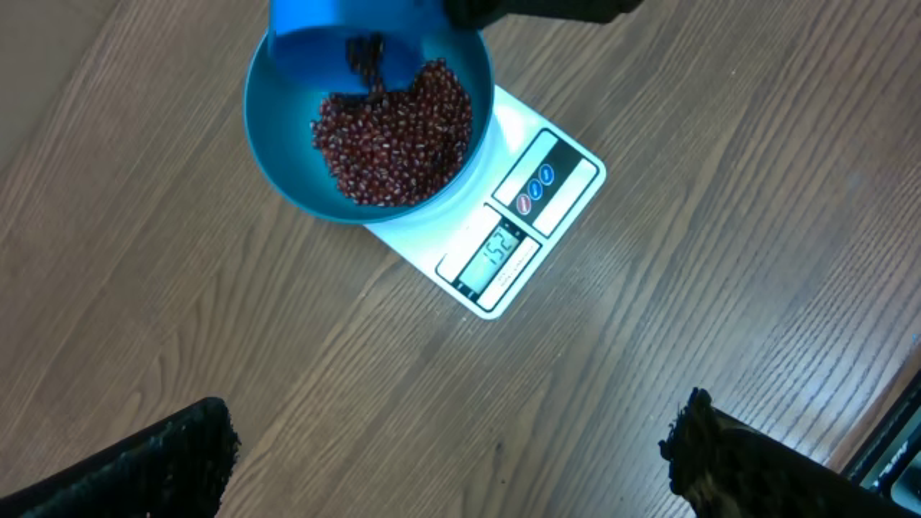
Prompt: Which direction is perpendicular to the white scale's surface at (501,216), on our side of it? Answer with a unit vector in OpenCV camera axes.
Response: x=-0.10, y=-0.01, z=-1.00

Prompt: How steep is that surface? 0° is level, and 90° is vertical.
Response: 5°

